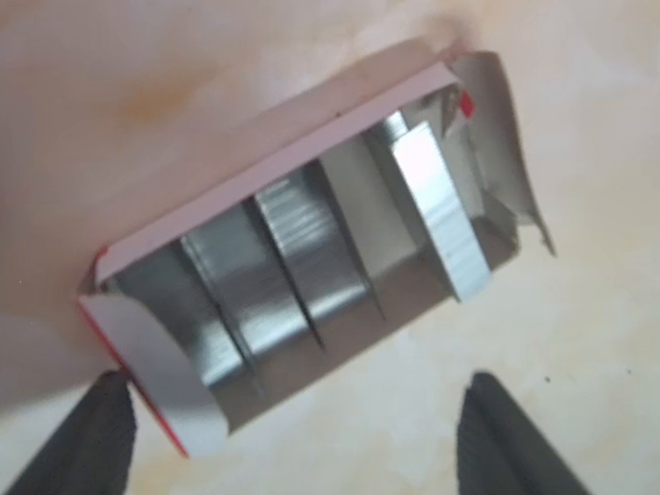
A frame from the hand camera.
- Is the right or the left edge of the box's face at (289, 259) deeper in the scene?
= the right edge
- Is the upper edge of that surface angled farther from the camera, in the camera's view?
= no
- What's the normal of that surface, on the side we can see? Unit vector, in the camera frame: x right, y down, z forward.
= (0.38, 0.50, -0.78)
